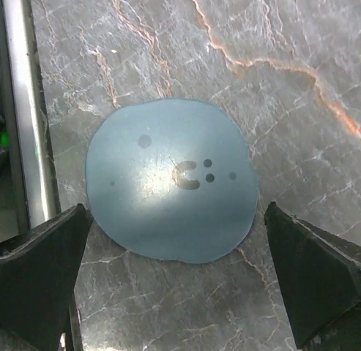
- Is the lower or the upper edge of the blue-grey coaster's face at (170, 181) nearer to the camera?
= the lower edge
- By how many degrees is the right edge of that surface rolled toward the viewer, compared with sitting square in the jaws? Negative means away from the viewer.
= -1
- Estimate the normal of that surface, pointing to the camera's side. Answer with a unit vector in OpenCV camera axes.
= (0.01, -0.17, -0.98)
